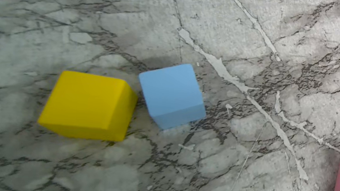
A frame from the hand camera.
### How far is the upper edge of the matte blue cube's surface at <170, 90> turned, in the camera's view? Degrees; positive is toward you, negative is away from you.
-19

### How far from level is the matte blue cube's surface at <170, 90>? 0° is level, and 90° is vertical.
2°

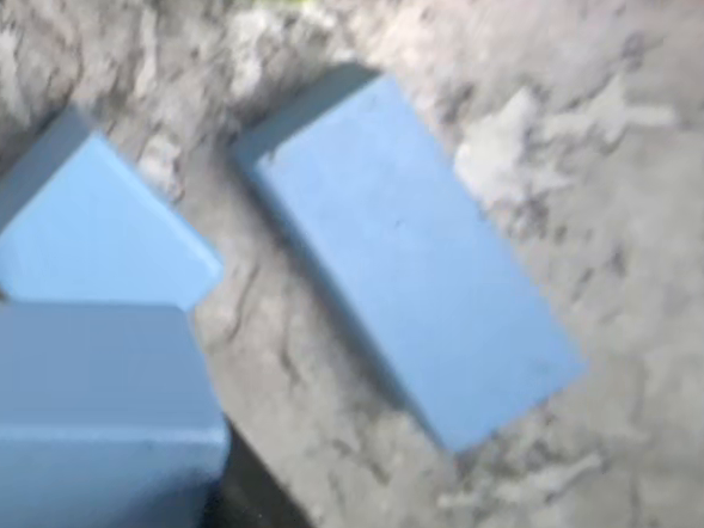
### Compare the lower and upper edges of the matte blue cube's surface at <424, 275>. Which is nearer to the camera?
Upper

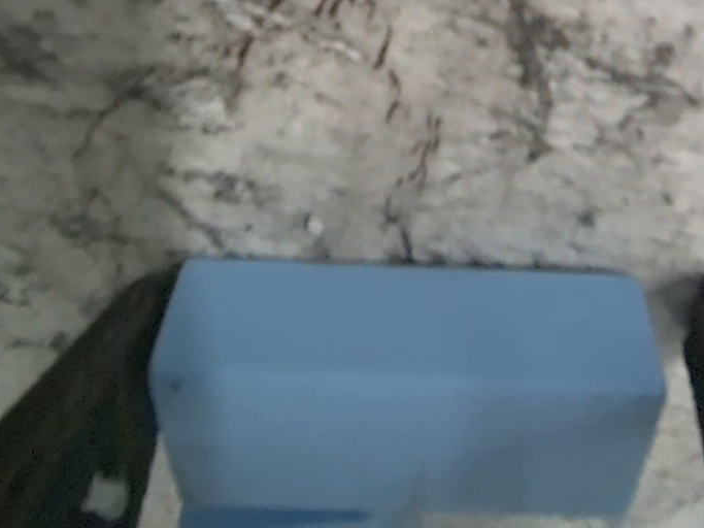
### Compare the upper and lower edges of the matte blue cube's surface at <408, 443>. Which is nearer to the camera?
Upper

